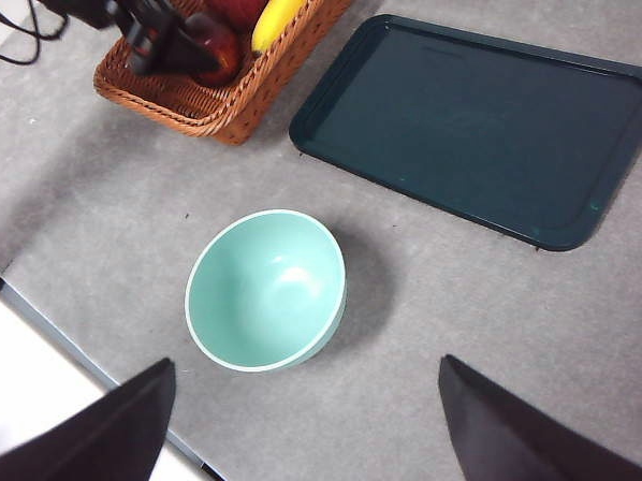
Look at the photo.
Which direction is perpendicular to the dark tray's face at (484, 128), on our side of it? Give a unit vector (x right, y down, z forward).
[-0.30, -0.44, -0.85]
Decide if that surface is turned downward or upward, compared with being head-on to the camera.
up
